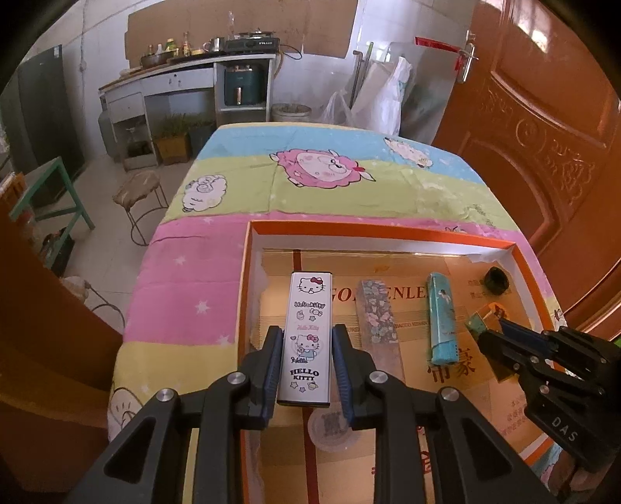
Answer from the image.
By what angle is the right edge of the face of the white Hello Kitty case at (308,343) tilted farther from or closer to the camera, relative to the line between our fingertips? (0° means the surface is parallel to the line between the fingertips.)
0 degrees.

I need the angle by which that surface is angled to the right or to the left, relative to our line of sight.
Right by 1 degree.

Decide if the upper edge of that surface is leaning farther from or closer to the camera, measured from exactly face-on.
Farther.

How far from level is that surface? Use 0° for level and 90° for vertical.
5 degrees.

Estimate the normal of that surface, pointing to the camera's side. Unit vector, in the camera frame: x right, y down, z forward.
(0.02, -0.67, -0.74)

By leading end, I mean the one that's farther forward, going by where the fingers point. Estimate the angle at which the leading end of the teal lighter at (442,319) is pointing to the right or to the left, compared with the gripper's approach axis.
Right by 16 degrees.

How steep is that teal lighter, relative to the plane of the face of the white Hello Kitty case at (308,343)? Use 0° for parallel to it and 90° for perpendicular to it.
2 degrees.

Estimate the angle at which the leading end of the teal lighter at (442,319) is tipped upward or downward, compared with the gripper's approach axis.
Up by 35 degrees.

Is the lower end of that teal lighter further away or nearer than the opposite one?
Nearer.

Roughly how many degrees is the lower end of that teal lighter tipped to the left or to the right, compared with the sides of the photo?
Right by 5 degrees.

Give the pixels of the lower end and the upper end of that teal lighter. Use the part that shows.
(444,366) and (436,272)

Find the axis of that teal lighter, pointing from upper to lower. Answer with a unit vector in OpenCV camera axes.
(-0.22, 0.70, -0.69)

